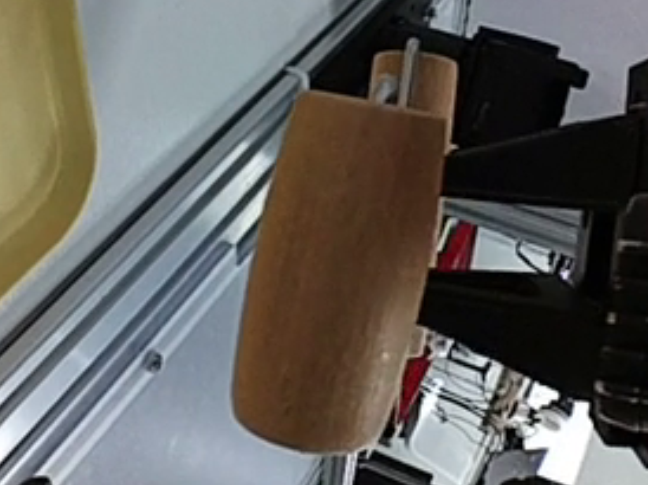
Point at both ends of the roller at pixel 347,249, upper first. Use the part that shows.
385,47 and 305,452
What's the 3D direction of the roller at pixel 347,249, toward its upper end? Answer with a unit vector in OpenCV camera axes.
(0.19, -0.98, -0.11)
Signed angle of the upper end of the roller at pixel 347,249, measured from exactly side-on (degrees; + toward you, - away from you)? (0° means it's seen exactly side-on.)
7
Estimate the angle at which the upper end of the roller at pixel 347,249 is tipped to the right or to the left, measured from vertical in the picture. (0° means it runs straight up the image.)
11 degrees right
